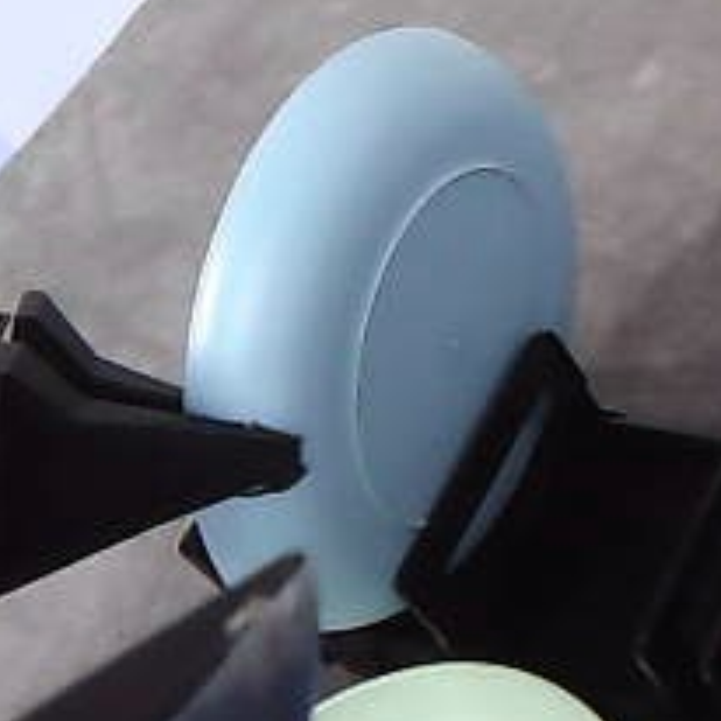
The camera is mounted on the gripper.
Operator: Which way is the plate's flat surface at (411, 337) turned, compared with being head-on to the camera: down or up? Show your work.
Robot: Normal (right, down, forward): x=0.76, y=0.22, z=-0.61
Result: down
